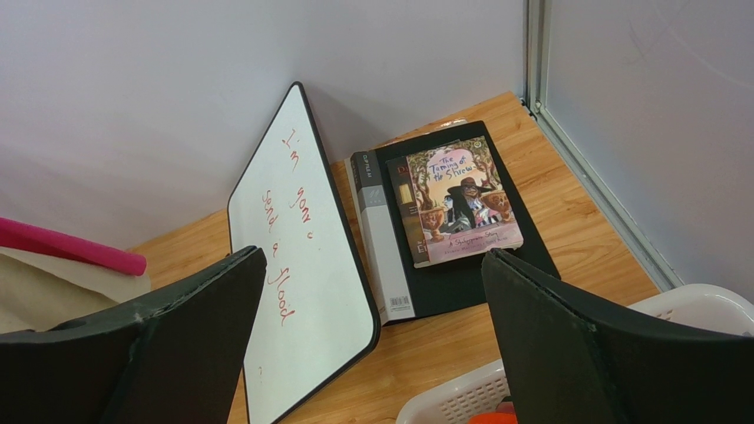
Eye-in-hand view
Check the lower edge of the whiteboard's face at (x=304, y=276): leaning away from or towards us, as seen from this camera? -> towards
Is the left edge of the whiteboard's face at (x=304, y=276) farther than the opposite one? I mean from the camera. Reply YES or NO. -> YES
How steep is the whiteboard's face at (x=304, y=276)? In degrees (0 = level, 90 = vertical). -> 36°
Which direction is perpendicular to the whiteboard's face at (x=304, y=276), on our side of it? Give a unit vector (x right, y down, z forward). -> x=-0.77, y=-0.17, z=-0.62
